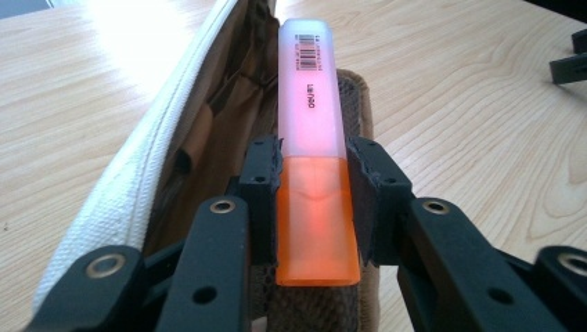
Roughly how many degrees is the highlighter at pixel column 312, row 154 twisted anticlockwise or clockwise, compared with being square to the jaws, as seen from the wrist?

Anticlockwise by 2 degrees.

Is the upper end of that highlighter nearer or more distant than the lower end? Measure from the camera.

More distant.

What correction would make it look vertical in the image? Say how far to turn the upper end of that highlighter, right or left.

Turn it right by 3 degrees.

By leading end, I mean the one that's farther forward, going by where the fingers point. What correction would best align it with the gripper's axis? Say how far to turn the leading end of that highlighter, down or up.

Turn it down by 46 degrees.

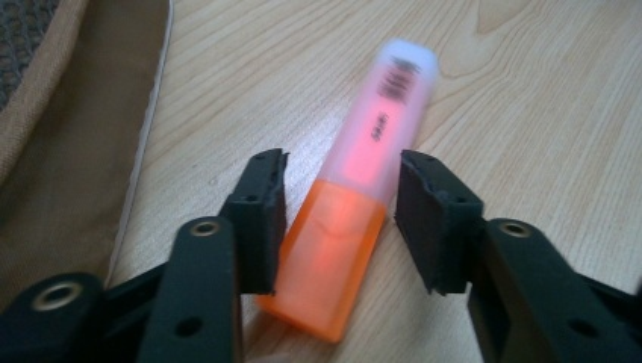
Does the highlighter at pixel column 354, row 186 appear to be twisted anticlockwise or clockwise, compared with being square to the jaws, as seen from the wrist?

Clockwise.

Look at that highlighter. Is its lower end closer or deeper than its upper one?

Closer.

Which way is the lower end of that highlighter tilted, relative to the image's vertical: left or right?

Left.

